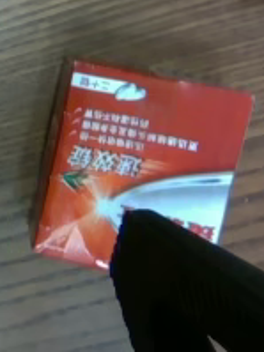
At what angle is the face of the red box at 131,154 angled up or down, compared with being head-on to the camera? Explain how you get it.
Normal (right, down, forward): [0.24, 0.25, -0.94]
Result: down by 13 degrees

